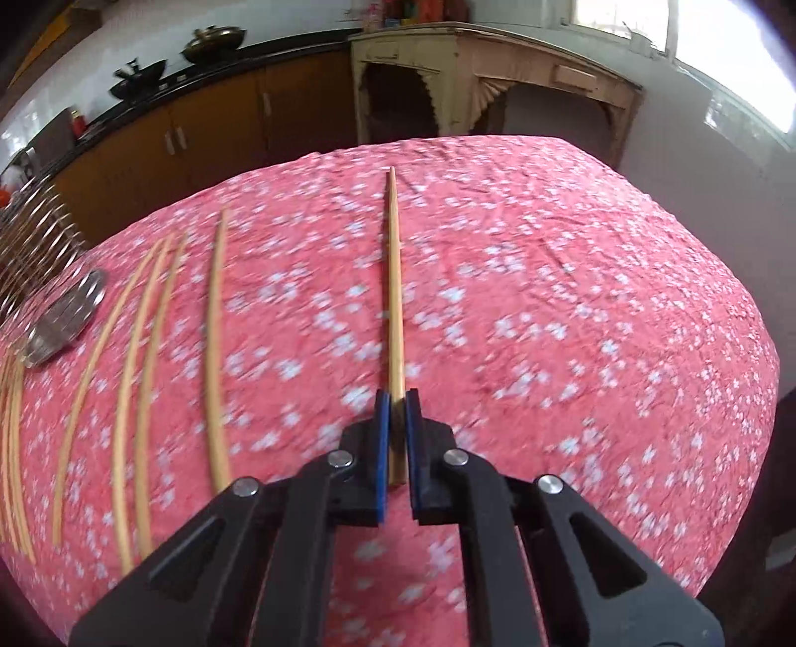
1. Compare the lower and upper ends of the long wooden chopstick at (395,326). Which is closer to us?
lower
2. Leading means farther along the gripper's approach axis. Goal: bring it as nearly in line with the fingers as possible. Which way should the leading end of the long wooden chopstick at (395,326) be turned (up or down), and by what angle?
turn it down by 37°
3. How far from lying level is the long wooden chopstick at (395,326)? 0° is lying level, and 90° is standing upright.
0°
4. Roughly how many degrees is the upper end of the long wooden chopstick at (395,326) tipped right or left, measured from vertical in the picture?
left by 1°
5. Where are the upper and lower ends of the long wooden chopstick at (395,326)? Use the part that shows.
(392,167) and (398,484)
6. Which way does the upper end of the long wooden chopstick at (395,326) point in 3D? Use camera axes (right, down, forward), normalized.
x=-0.02, y=-0.79, z=0.62
